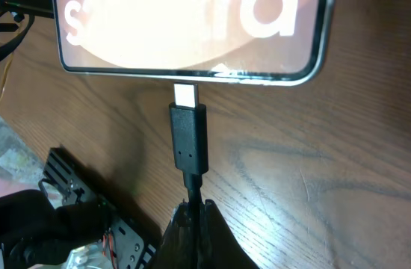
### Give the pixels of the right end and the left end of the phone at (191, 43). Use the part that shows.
(326, 45) and (57, 43)

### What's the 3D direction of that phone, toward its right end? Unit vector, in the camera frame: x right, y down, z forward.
(0.90, 0.18, -0.40)

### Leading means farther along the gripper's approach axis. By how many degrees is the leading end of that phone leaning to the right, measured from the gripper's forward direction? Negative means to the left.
-61

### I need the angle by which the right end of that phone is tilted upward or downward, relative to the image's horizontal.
Down by 1 degree.

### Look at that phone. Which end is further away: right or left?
Left.

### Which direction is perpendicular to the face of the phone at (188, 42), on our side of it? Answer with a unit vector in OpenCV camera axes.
(-0.43, 0.17, -0.89)

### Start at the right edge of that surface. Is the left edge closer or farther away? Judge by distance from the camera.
Farther away.

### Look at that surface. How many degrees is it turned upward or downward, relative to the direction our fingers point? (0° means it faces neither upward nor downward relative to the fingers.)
Up by 13 degrees.

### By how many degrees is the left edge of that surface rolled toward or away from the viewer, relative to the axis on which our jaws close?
Away by 29 degrees.

